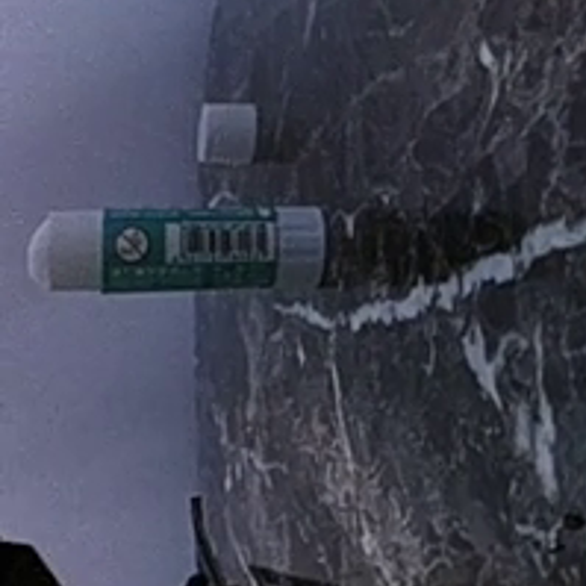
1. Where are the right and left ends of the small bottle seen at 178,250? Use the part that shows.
324,249 and 30,254
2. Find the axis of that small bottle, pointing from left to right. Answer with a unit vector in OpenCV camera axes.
x=0.98, y=-0.01, z=0.20
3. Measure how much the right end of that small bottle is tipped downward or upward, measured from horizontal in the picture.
1° up
